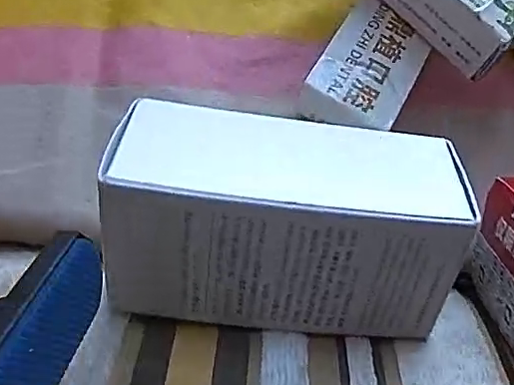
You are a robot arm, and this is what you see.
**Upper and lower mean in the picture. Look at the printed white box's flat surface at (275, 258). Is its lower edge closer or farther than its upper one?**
Farther.

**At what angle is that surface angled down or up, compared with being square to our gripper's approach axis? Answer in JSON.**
{"direction": "down", "degrees": 9}

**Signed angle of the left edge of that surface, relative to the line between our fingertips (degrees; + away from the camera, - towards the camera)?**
-3

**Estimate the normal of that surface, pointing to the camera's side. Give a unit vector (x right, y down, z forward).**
[-0.05, 0.59, -0.81]

